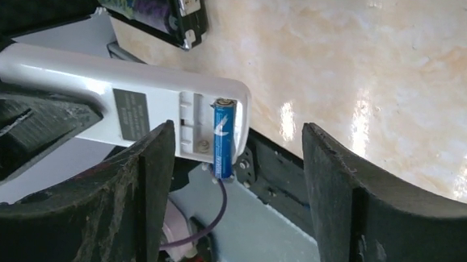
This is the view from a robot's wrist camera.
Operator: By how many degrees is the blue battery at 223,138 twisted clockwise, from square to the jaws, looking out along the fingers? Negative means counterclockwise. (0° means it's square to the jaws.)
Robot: 3
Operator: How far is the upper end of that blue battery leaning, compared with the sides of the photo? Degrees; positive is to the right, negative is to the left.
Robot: 2
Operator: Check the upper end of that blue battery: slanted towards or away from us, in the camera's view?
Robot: towards us
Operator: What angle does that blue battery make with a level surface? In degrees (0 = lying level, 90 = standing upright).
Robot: 14 degrees
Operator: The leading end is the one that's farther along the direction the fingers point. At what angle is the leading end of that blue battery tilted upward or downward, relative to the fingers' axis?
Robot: 63 degrees upward
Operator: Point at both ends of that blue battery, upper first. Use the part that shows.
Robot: 224,98 and 222,178
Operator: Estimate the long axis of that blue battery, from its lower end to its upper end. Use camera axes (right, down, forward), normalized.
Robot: x=0.03, y=-0.86, z=-0.51
